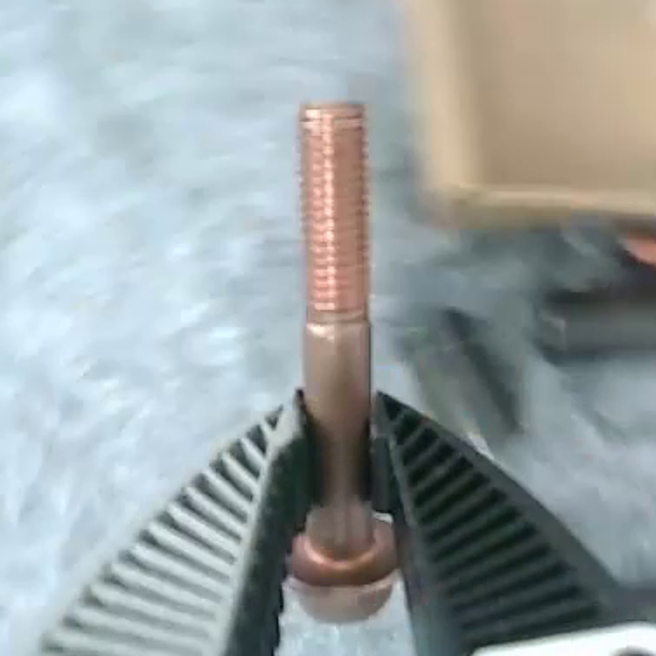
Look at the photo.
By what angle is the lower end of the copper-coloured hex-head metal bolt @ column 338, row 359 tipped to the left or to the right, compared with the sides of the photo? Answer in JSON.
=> {"direction": "right", "degrees": 2}
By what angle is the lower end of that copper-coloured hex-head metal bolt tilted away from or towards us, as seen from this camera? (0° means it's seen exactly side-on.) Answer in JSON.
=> {"direction": "away", "degrees": 15}
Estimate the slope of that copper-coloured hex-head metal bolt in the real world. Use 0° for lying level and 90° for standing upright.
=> 11°.
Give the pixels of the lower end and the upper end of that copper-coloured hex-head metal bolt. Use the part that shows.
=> column 346, row 621 and column 329, row 103
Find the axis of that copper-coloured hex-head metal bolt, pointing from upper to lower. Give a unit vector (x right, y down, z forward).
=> [0.03, 0.98, 0.20]
